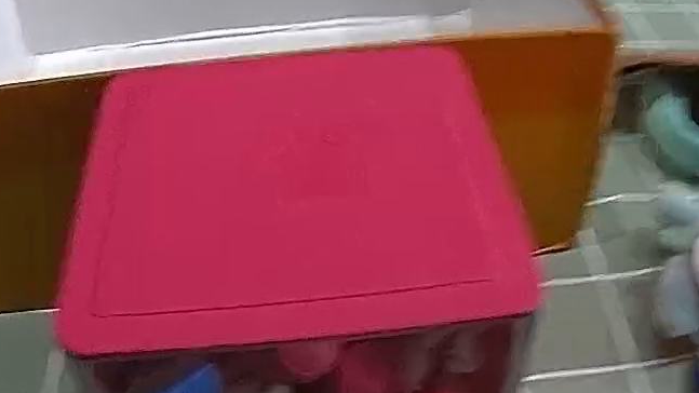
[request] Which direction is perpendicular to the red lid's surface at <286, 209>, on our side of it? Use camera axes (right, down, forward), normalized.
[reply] (-0.03, -0.74, -0.68)
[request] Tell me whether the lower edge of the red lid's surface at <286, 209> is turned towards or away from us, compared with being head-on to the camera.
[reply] Towards us
